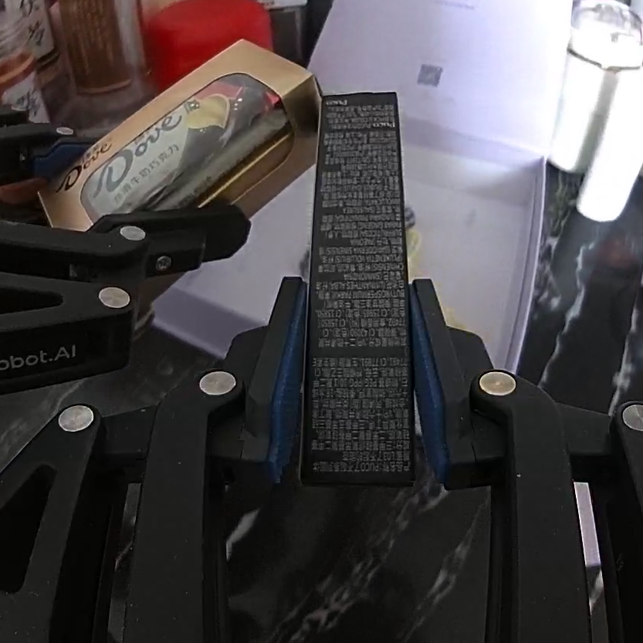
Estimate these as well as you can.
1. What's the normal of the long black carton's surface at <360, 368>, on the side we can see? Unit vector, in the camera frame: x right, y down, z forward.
(-0.13, -0.37, -0.92)
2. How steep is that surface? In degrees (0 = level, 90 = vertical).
14°
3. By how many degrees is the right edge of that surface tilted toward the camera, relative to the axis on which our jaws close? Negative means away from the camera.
4
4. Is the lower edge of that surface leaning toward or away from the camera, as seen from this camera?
toward the camera
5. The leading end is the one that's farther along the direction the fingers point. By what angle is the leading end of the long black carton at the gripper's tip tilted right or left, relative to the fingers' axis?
0°
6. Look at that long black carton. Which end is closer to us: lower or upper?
the lower end
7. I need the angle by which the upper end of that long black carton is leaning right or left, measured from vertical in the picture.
0°
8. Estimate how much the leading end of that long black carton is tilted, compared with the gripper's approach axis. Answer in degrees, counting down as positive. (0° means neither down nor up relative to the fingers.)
-37
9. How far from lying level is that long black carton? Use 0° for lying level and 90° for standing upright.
15°
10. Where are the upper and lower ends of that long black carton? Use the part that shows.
<358, 92> and <358, 486>
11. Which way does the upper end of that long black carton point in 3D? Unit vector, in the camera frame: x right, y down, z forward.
(0.04, -0.94, 0.34)
